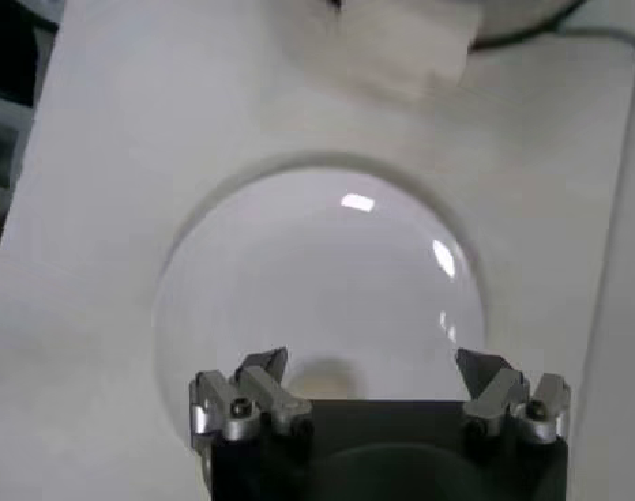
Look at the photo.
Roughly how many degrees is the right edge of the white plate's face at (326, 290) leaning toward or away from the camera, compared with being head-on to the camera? 4 deg away.
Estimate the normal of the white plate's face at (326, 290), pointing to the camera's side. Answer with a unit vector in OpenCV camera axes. x=0.06, y=0.00, z=-1.00
